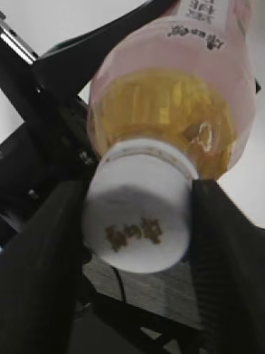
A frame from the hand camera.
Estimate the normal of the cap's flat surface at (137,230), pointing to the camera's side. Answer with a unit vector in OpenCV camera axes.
(-0.11, 0.28, -0.95)
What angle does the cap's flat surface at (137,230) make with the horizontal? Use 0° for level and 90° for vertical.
33 degrees.
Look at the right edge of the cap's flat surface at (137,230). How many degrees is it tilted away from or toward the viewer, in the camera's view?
Toward the viewer by 6 degrees.
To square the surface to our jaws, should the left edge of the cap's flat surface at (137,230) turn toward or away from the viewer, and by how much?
Turn it toward the viewer by 6 degrees.
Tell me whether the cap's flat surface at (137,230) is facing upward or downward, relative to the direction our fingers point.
Upward.
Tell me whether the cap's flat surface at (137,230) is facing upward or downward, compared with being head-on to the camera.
Downward.
